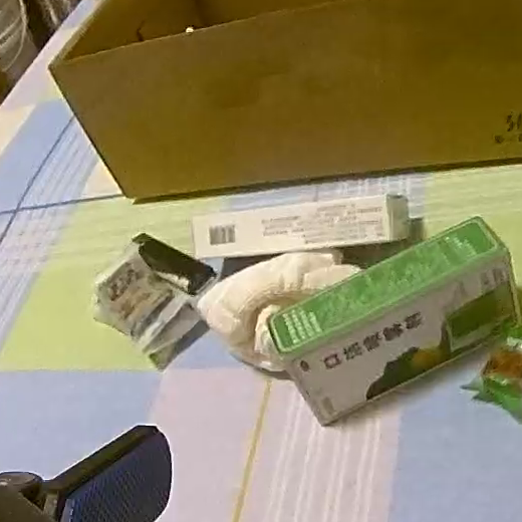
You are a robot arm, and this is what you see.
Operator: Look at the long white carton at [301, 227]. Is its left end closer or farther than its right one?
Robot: Farther
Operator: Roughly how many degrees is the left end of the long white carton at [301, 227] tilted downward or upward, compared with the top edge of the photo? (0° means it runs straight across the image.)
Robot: 7 deg down
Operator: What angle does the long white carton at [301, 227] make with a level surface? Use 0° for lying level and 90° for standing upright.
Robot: 1 deg
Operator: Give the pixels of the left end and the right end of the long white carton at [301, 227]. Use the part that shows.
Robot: [192, 240] and [410, 215]
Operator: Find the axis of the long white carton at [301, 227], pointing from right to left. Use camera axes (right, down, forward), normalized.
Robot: [-0.89, 0.09, 0.44]
